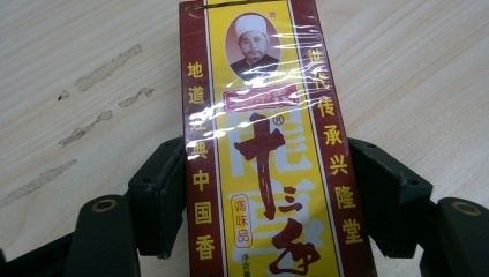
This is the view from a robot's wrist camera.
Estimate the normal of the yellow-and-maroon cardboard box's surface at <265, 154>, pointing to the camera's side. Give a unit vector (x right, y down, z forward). [-0.03, -0.24, -0.97]
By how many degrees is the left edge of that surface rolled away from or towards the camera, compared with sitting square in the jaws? 2 degrees away
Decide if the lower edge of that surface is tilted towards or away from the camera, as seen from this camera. towards
